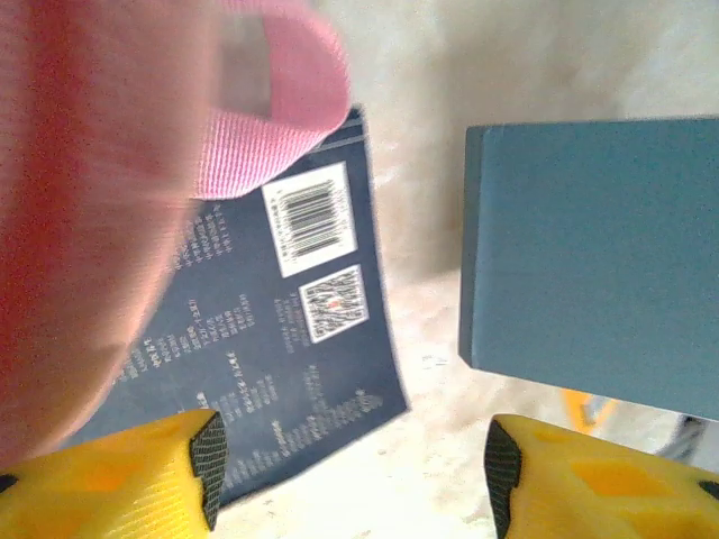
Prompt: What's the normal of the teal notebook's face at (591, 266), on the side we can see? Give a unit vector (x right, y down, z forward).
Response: [-0.52, 0.26, -0.82]

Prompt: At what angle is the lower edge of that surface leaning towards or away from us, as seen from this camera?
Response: 15° away from us

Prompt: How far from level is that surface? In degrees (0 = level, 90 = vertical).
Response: 64°

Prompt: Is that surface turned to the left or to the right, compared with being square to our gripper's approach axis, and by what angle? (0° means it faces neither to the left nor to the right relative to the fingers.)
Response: 31° to the left

